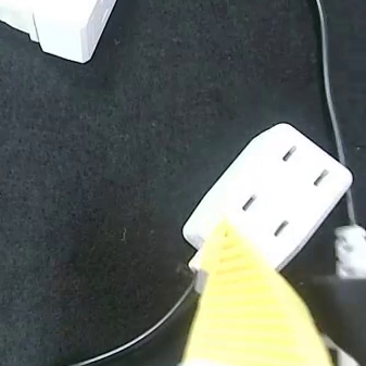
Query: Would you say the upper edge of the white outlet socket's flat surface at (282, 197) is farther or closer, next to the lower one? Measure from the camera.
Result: farther
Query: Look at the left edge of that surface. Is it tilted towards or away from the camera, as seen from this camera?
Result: towards
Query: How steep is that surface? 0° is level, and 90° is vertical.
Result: 2°
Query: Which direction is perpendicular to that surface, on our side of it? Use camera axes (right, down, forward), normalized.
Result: (0.25, -0.22, -0.94)
